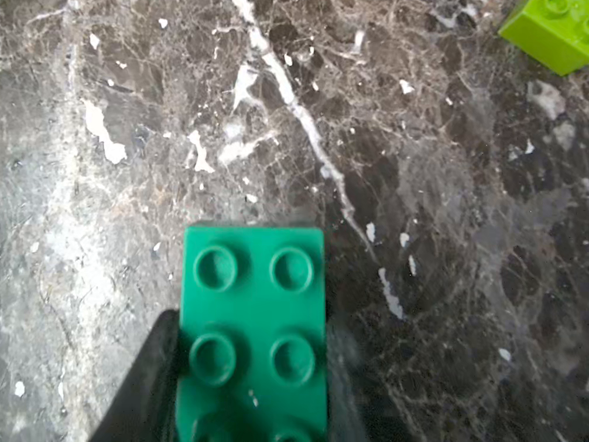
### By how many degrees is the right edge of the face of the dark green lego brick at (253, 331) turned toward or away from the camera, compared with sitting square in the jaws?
2° toward

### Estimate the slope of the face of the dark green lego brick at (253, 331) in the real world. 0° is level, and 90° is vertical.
1°

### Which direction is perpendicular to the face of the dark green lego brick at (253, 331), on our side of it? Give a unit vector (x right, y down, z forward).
[0.07, -0.02, -1.00]

